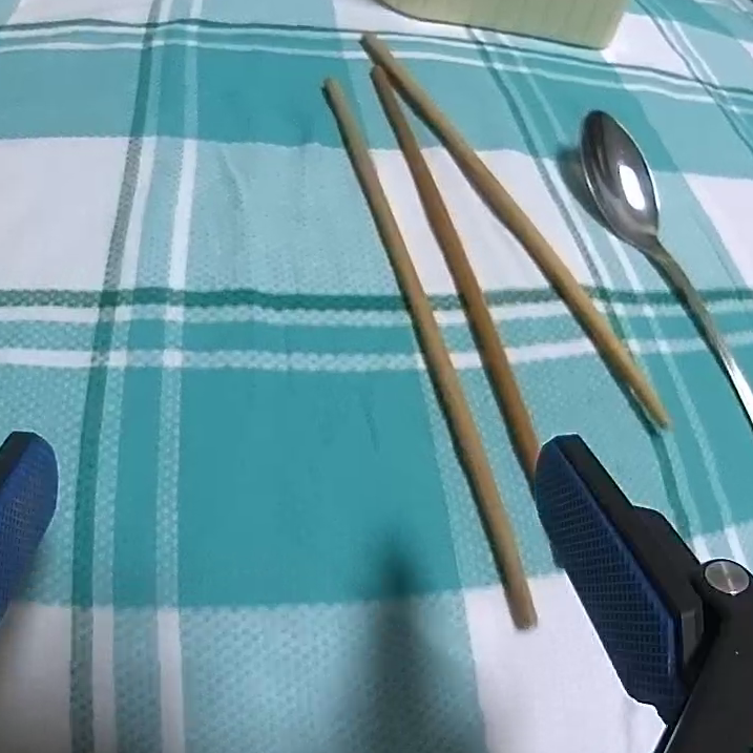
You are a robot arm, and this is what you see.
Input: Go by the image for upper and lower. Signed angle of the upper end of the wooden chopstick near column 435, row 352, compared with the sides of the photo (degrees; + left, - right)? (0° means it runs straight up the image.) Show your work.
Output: Ends: upper column 327, row 79; lower column 529, row 628
Result: 20
